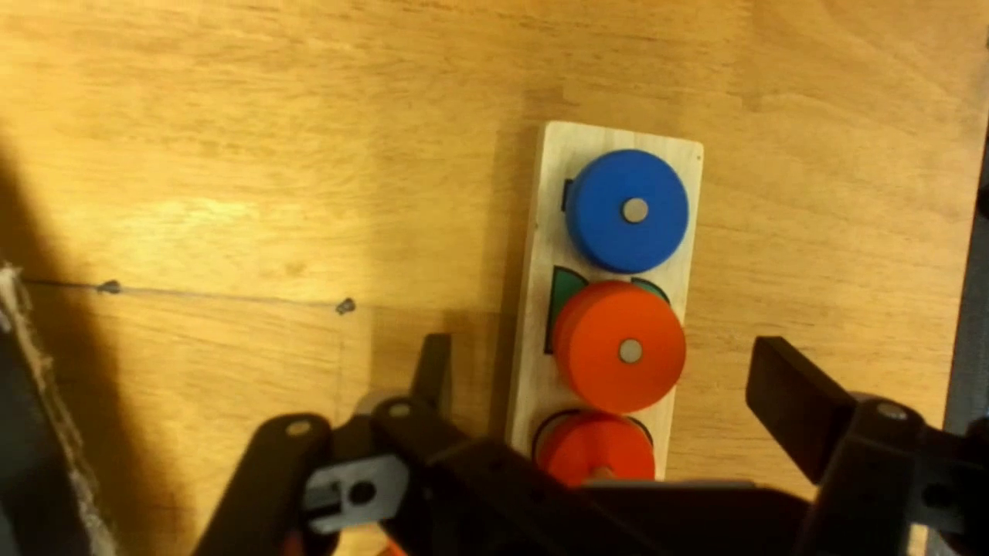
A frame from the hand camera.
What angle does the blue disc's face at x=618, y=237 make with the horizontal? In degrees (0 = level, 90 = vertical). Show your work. Normal (right, down, forward): (0.06, 0.10, -0.99)
Up: (0.16, 0.08, -0.98)
Result: 5°
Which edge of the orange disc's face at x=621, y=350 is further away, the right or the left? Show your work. Normal (right, down, forward): (0.13, 0.07, -0.99)
Result: Right
